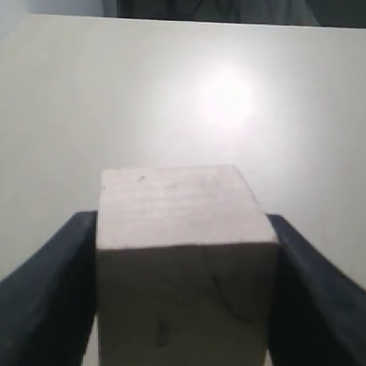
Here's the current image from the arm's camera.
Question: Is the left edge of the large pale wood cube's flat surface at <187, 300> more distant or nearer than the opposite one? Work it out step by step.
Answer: Normal (right, down, forward): [0.12, 0.46, -0.88]
Result: Nearer

